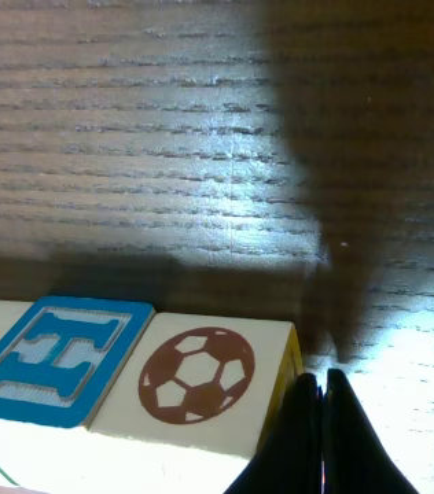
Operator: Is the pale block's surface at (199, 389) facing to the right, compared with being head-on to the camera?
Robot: No.
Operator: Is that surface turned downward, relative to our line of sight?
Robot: No.
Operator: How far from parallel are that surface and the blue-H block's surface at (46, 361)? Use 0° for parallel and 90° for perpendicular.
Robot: 3 degrees.
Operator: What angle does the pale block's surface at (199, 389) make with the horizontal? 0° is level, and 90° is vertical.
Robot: 83 degrees.
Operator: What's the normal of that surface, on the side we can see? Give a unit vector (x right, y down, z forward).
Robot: [-0.23, -0.70, -0.68]
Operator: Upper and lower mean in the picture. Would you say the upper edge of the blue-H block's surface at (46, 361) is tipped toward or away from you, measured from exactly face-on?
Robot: Away.
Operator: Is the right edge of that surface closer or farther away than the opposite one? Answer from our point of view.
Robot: Closer.
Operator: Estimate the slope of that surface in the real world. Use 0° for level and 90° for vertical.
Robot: 82 degrees.
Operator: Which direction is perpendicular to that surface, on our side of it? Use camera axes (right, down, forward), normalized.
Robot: [-0.27, -0.70, -0.66]
